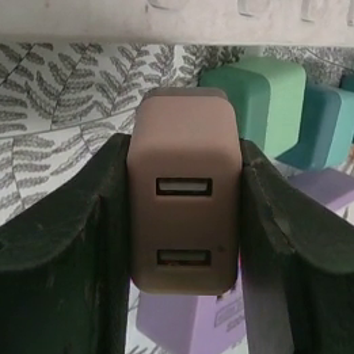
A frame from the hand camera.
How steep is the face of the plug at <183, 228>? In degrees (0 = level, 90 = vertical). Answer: 51°
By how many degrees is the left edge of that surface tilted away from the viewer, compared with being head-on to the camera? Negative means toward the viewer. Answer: 4
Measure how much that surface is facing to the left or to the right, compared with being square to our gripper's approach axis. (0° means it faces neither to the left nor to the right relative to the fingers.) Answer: 4° left
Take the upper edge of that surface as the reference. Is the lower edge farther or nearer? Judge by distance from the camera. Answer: Farther
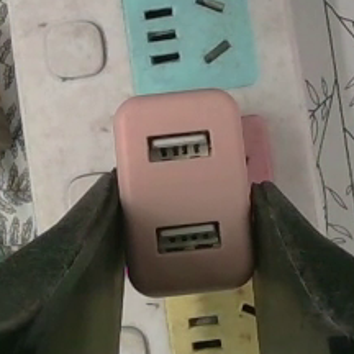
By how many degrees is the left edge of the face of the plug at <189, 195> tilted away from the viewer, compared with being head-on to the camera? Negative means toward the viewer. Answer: 0
